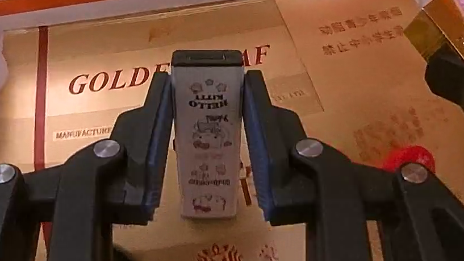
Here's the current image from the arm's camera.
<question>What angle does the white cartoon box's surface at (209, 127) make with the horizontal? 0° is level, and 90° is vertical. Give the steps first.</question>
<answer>Normal (right, down, forward): x=0.03, y=0.57, z=-0.82
Up: x=0.10, y=-0.29, z=-0.95
Result: 52°</answer>
